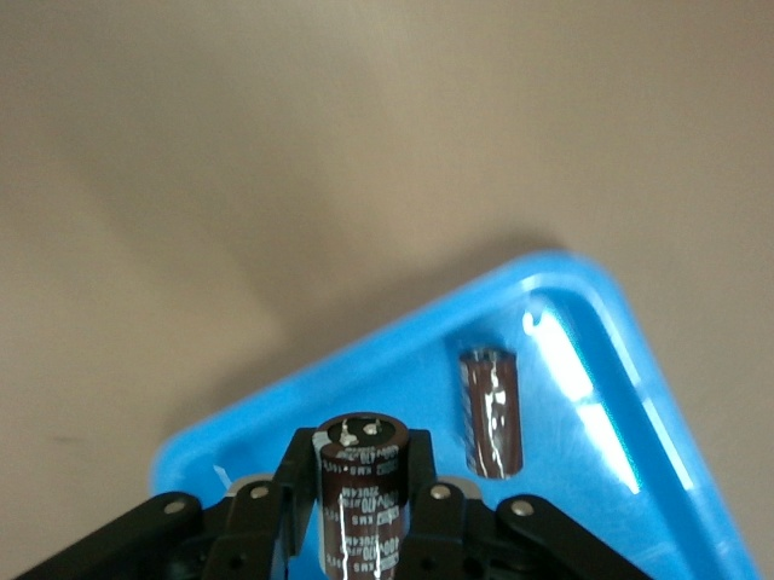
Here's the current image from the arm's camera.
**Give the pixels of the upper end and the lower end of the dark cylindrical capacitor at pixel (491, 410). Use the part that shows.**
(490, 347) and (493, 477)

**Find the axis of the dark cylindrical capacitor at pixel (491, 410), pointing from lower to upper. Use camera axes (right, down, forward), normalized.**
(-0.07, -0.98, -0.19)

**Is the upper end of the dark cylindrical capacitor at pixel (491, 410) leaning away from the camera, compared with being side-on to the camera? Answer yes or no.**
No.

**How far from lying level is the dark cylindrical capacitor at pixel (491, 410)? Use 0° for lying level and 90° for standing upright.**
3°.

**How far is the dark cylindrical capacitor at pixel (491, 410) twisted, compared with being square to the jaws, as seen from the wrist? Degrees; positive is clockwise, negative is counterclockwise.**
-3

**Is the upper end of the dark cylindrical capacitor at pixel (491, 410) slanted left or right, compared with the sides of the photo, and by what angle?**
Left by 1°.

